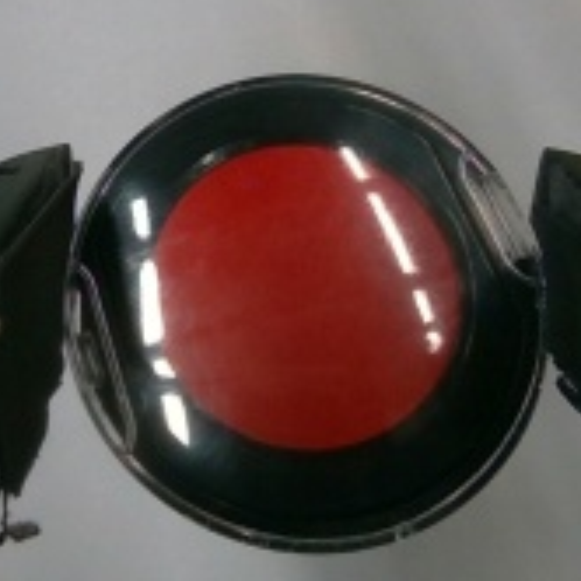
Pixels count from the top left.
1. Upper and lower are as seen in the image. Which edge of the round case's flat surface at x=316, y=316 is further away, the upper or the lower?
Upper
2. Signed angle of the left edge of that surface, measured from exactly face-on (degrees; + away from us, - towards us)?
-5
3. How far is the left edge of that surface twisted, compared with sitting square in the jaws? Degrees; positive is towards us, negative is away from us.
-2
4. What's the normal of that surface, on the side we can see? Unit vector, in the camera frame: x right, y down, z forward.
x=0.06, y=-0.25, z=-0.97
